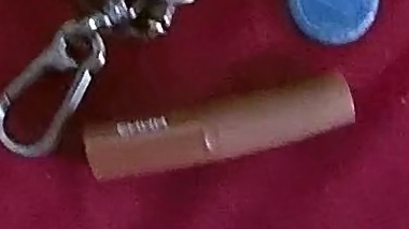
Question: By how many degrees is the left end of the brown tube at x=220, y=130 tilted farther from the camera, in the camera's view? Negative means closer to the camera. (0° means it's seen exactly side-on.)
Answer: -3

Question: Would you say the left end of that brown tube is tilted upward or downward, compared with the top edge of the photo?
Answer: Down

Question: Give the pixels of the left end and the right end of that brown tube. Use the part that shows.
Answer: x=86, y=154 and x=351, y=96

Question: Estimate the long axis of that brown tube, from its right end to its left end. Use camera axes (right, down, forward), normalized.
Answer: [-0.97, 0.23, -0.03]

